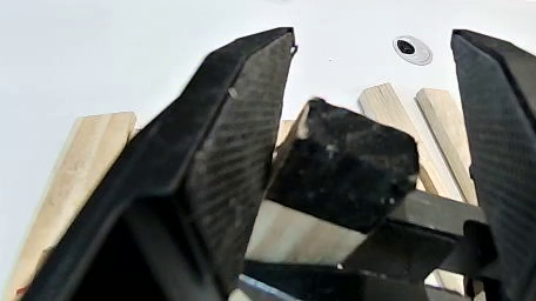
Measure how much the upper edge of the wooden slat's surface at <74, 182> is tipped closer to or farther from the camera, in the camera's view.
Farther from the camera by 31°.

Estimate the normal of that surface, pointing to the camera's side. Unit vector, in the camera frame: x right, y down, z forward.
(0.13, -0.54, -0.83)

